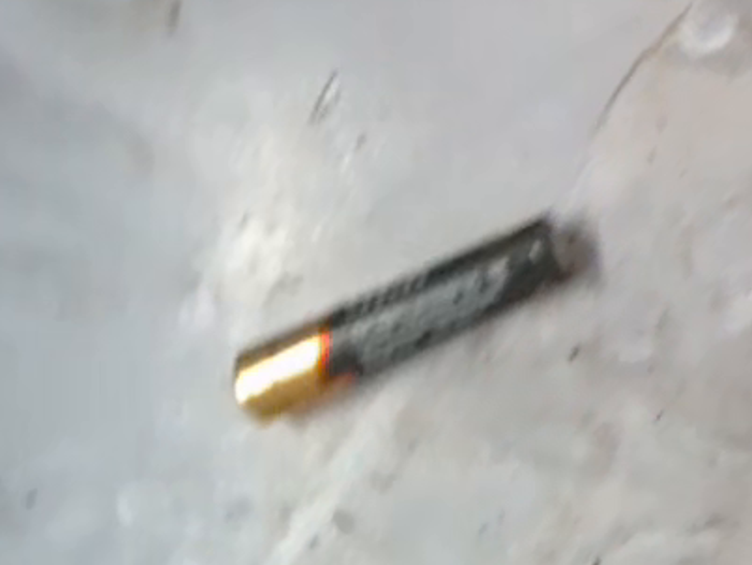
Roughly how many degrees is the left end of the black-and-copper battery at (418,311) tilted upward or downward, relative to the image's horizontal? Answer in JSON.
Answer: {"direction": "down", "degrees": 25}
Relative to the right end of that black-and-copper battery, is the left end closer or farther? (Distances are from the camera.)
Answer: Farther.
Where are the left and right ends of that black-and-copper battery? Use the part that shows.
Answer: (234,397) and (579,235)
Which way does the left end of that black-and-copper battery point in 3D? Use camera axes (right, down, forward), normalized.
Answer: x=-0.89, y=0.39, z=0.24
